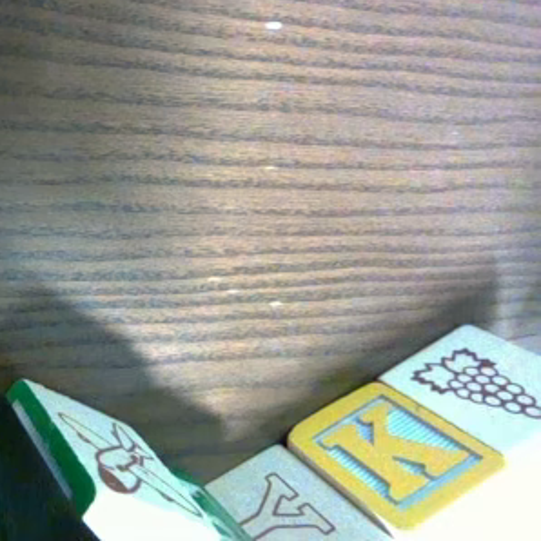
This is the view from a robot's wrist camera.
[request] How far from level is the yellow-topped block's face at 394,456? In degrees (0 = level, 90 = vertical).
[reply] 82°.
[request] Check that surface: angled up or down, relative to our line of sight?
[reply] Up.
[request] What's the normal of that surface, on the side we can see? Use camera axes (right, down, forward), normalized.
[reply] (-0.18, -0.85, -0.49)
